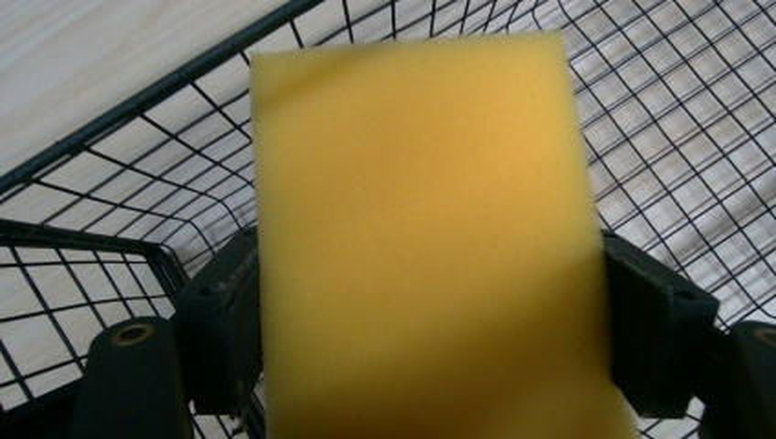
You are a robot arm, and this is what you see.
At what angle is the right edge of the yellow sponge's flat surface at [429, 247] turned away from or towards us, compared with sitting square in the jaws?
3 deg away from us
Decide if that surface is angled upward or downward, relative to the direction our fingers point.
upward
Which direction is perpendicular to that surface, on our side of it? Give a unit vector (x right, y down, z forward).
(0.05, -0.11, -0.99)
